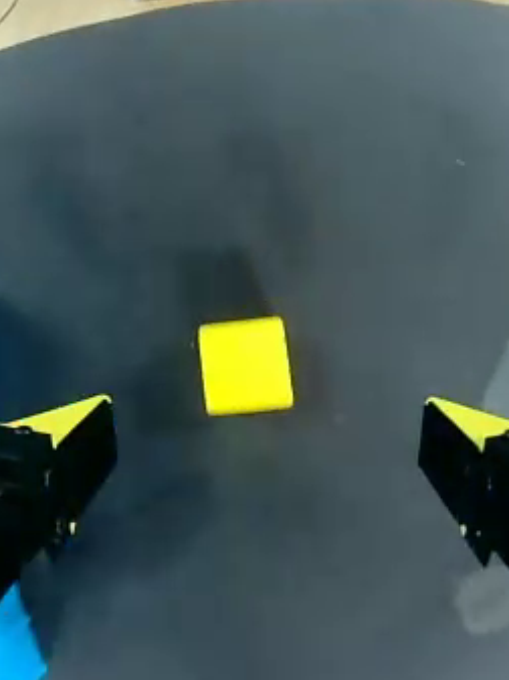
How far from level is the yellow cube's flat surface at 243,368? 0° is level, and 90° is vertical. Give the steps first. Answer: Normal (right, down, forward): [-0.03, 0.01, -1.00]
Up: [-0.04, -0.09, -0.99]
Result: 6°
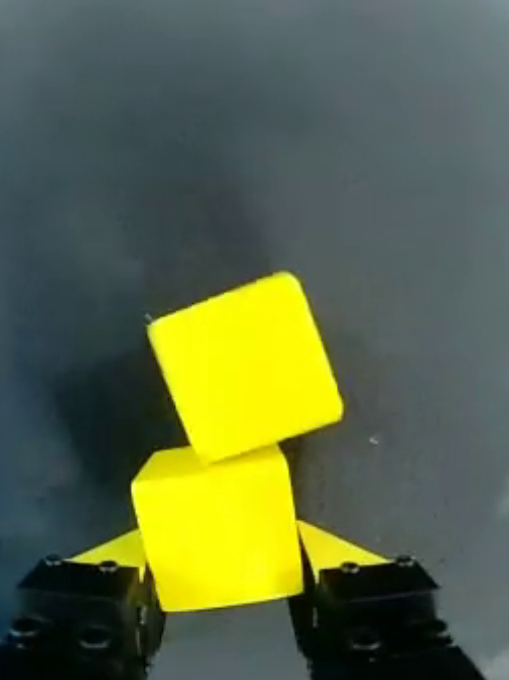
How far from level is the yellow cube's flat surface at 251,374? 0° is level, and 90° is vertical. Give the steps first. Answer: Normal (right, down, forward): [0.02, 0.10, -0.99]
Up: [0.02, -0.04, -1.00]
Result: 8°
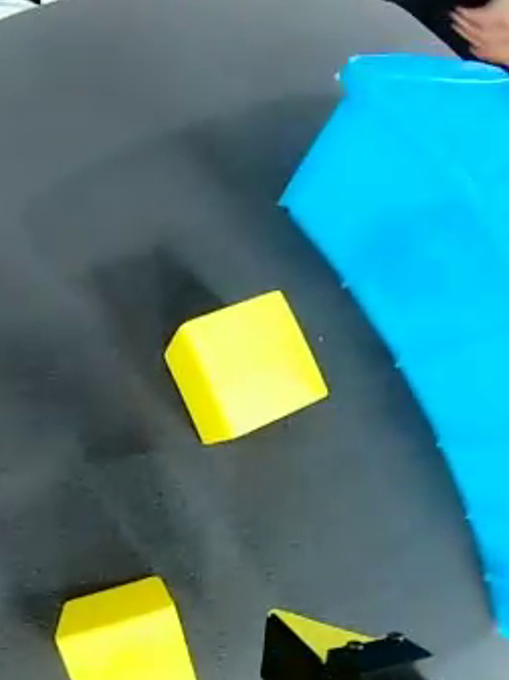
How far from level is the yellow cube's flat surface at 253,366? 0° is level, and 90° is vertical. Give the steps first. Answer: Normal (right, down, forward): [0.35, -0.29, -0.89]
Up: [0.36, -0.29, -0.88]
Result: 1°
